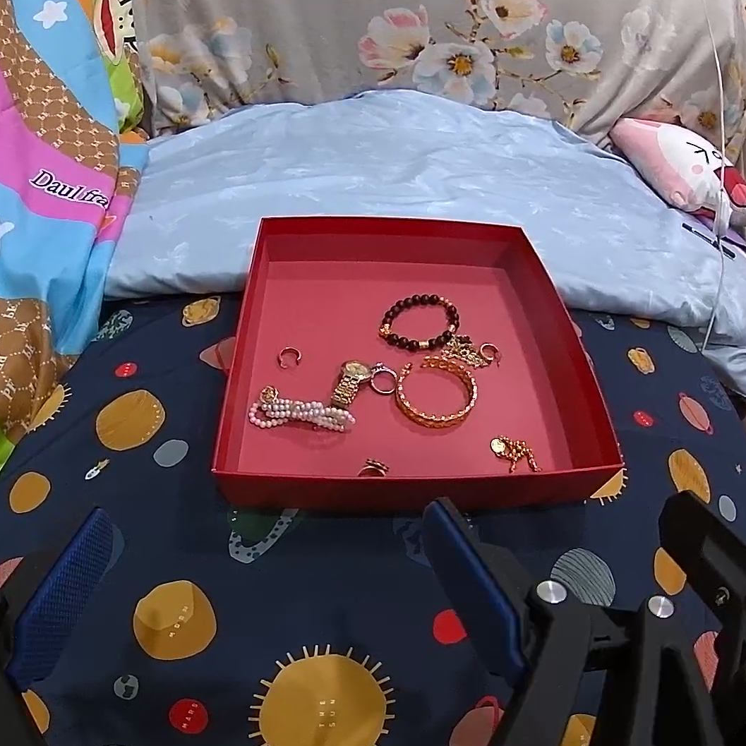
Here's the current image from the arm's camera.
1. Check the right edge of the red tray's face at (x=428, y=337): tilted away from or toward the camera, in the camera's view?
Away
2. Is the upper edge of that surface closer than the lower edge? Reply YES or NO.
NO
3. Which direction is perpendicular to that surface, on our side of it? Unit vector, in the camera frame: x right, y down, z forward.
[0.09, -0.62, -0.78]
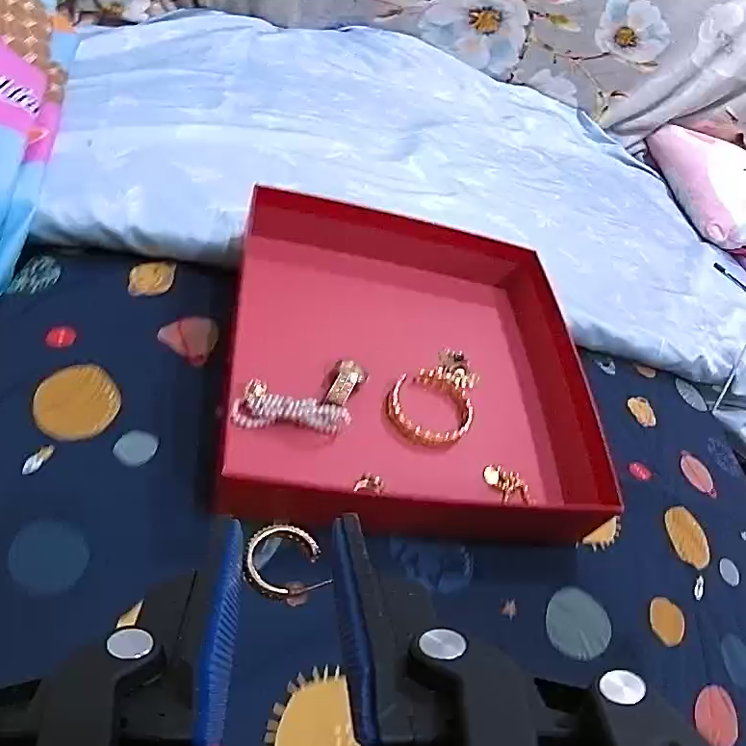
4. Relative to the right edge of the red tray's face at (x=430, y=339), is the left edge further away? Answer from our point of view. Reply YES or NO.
NO
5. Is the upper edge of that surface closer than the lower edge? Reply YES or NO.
NO
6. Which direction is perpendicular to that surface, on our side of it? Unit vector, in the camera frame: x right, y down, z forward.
[0.33, -0.61, -0.72]
